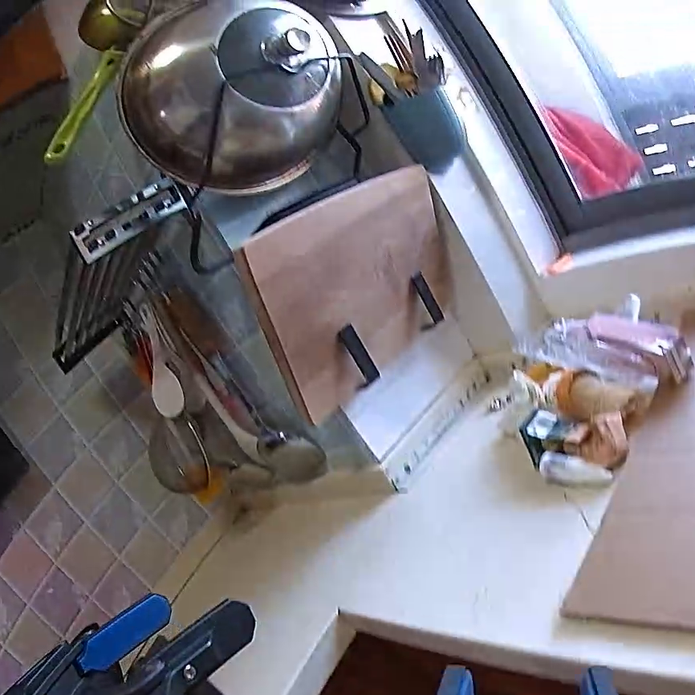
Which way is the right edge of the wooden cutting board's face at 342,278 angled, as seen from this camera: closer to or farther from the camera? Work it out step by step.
Normal (right, down, forward): [0.72, 0.06, -0.69]
Result: farther
